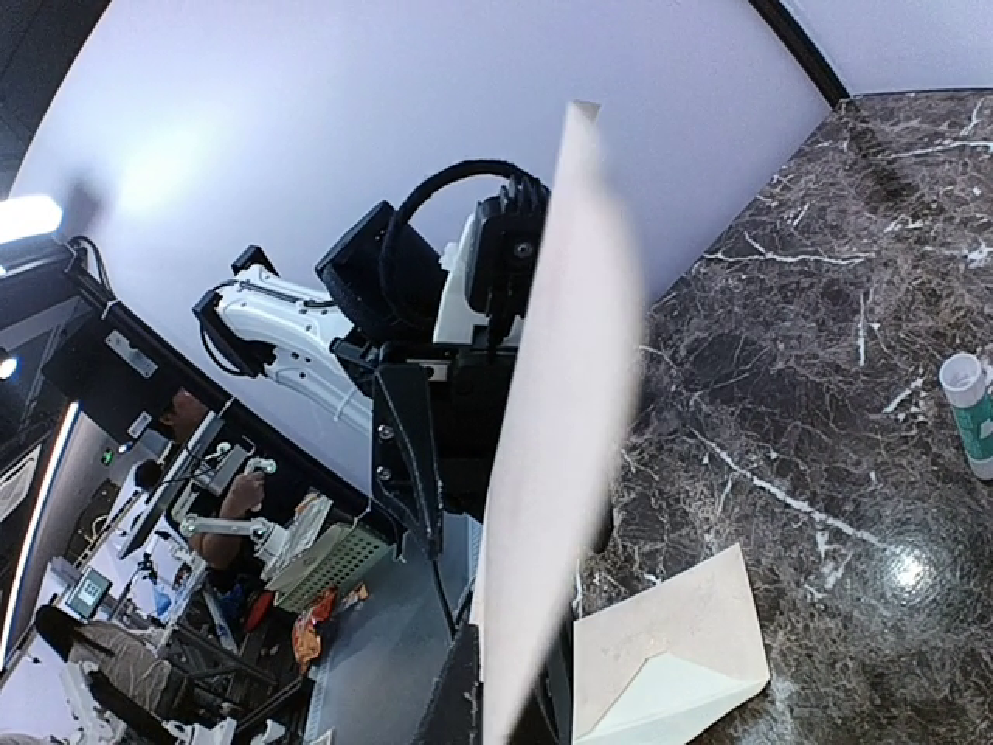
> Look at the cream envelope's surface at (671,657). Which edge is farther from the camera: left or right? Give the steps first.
Normal (right, down, forward): (-0.73, -0.62, -0.30)
Result: left
